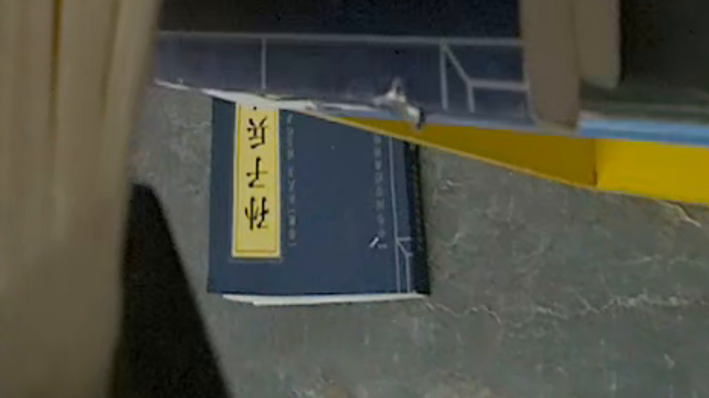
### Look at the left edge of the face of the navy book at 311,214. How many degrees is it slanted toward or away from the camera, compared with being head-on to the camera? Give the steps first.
Normal (right, down, forward): x=-0.71, y=-0.12, z=-0.69
Result: away by 48 deg

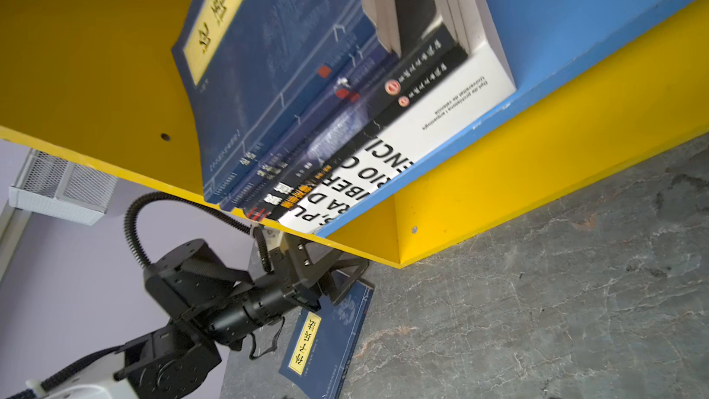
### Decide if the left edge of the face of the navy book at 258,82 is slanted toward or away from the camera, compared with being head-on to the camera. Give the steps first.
Normal (right, down, forward): x=-0.72, y=-0.09, z=-0.69
Result: away

